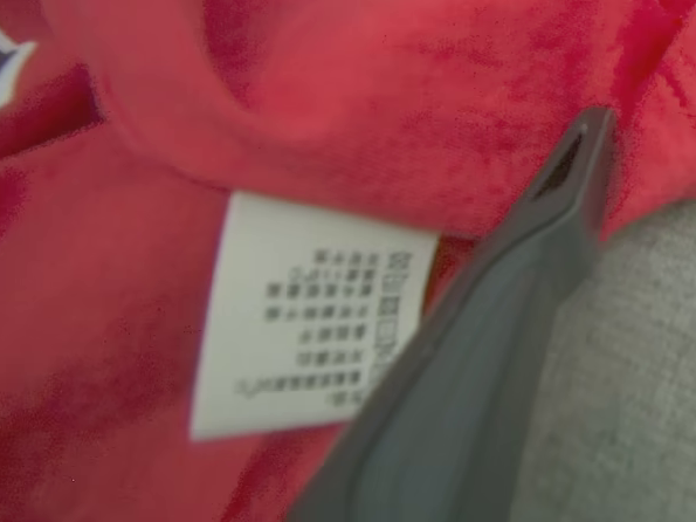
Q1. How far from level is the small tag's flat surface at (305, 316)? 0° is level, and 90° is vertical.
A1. 46 deg

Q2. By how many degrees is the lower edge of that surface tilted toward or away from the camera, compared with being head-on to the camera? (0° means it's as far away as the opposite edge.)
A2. away by 6 deg

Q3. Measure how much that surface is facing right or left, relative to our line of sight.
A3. right by 11 deg

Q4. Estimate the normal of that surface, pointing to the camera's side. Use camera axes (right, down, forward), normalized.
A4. [0.22, 0.03, -0.97]

